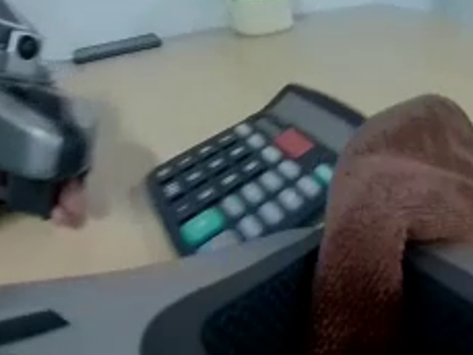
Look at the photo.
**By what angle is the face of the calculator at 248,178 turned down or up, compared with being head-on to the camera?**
Up by 43°.

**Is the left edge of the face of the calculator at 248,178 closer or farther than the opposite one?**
Farther.

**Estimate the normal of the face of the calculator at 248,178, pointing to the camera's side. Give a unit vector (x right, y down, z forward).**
x=-0.29, y=-0.66, z=-0.69

